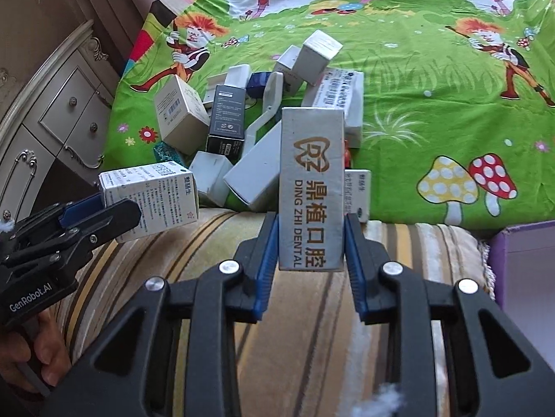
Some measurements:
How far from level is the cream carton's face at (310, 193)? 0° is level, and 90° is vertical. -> 28 deg
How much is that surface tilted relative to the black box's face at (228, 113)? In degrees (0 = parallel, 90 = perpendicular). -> 36 deg
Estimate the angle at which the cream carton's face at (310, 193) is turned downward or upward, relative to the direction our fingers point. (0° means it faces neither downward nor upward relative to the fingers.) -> 25 deg up
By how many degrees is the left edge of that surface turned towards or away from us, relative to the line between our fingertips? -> 2 deg towards
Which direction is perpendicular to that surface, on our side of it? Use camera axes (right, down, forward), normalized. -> (-0.10, 0.04, -0.99)
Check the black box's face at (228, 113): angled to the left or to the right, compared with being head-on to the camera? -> Right
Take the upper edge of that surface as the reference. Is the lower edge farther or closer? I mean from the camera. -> Closer
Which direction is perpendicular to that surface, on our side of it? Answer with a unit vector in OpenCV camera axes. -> (0.30, -0.42, -0.86)
